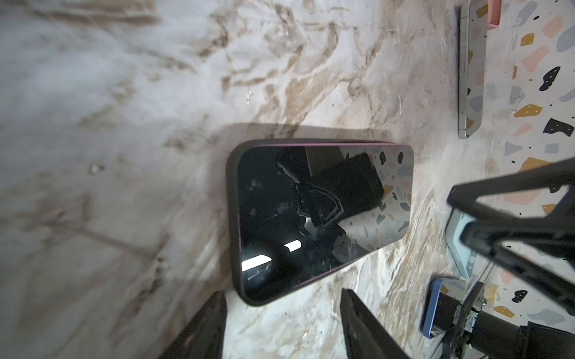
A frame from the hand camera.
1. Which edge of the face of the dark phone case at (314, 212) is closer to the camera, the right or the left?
left
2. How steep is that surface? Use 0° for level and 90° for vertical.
2 degrees
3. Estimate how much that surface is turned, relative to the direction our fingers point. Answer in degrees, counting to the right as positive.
34
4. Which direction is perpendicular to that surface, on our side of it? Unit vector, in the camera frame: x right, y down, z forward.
[0.57, 0.05, -0.82]
